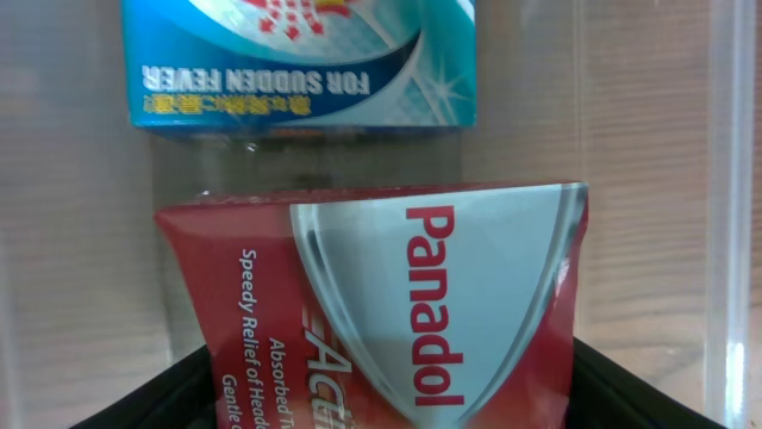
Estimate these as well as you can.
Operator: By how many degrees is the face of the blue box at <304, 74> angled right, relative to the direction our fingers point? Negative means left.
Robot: 12
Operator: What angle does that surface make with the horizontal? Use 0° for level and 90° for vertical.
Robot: 3 degrees
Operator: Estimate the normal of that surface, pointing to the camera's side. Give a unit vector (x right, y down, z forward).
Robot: [0.19, 0.12, -0.97]
